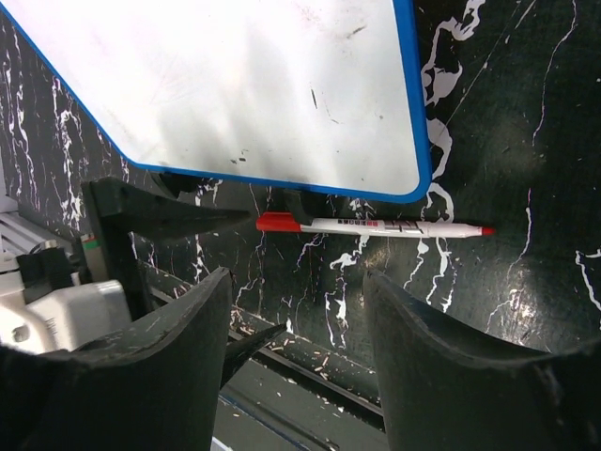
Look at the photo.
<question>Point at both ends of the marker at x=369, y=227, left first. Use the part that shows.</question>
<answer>x=256, y=223 and x=494, y=232</answer>
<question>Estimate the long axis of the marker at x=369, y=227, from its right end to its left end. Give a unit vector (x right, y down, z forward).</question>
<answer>x=-0.84, y=-0.03, z=0.54</answer>
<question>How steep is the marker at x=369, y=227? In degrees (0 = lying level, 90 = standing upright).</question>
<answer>3 degrees</answer>
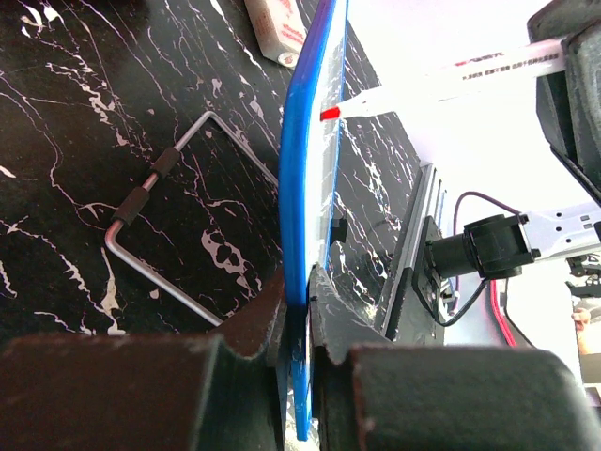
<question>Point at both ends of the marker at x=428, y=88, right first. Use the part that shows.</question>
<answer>x=564, y=50 and x=320, y=118</answer>
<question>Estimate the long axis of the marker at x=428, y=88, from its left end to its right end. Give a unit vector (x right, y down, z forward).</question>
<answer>x=0.96, y=-0.26, z=-0.06</answer>
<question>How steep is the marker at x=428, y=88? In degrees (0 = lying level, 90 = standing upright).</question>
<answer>58 degrees</answer>
